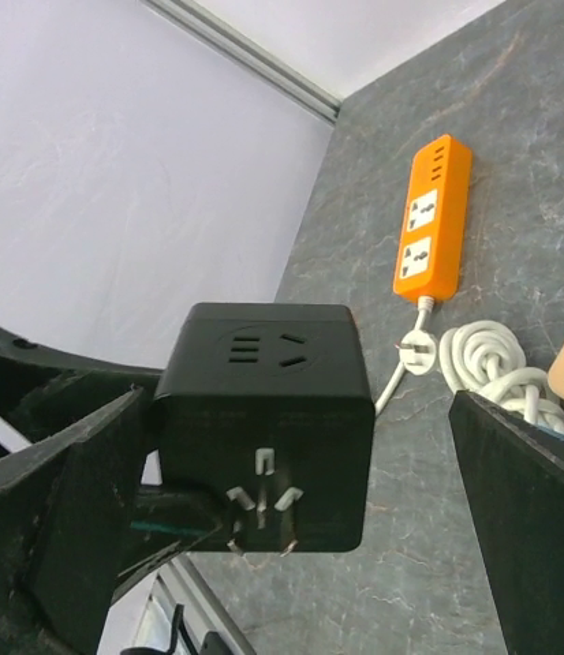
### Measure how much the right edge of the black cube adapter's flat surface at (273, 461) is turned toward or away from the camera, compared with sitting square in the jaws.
1 deg away

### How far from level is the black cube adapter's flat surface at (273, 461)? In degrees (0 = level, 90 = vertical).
75 deg

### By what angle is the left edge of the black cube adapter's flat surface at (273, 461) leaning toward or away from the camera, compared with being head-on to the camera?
3 deg away

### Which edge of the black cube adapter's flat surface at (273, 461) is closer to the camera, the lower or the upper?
Upper

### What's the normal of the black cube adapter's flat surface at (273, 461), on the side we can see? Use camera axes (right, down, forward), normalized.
[-0.03, 0.43, -0.90]

